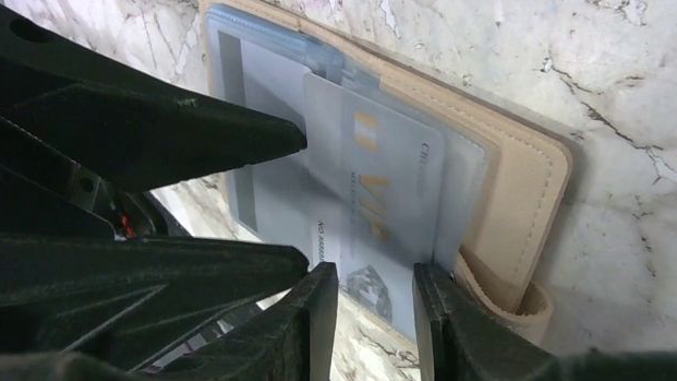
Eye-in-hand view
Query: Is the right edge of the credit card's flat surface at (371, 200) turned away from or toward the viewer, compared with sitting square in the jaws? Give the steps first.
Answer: Normal (right, down, forward): x=-0.73, y=0.34, z=-0.60
Line between the fingertips: x=0.99, y=-0.01, z=-0.12
Result: Toward the viewer.
